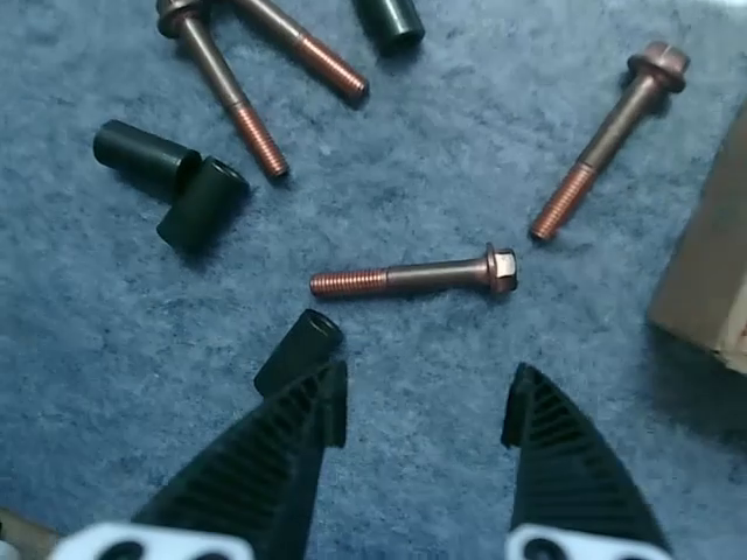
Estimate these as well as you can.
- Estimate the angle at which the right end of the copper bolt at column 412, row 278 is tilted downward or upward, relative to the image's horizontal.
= Upward by 5 degrees.
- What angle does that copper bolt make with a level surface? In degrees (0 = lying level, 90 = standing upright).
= 5 degrees.
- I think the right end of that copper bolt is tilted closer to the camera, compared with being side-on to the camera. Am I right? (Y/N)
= Y
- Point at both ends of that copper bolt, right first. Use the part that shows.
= column 516, row 268 and column 310, row 288
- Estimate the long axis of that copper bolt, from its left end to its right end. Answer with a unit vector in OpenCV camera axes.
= [0.97, -0.09, -0.24]
